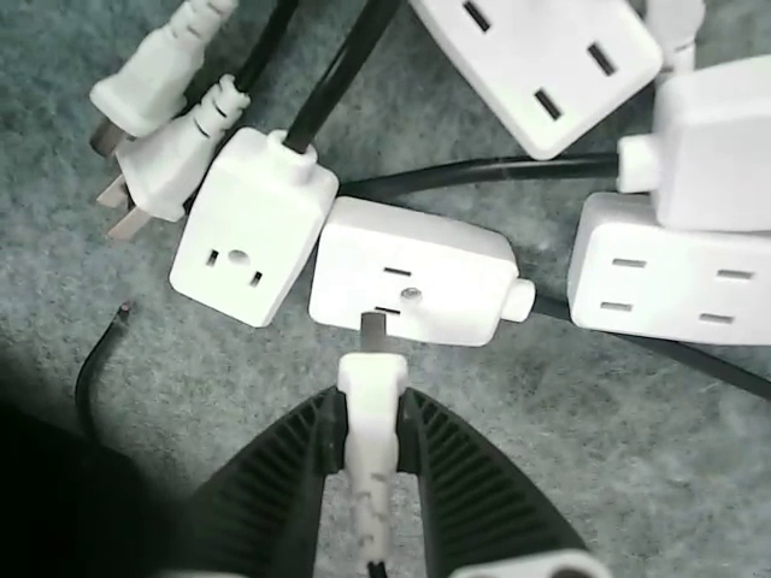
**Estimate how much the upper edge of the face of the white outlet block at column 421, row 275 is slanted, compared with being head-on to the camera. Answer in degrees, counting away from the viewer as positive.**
-32

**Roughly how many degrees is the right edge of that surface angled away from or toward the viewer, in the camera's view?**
Toward by 6 deg

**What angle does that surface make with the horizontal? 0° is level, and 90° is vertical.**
4 deg

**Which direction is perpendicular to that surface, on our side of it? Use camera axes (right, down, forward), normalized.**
[-0.15, 0.55, -0.82]

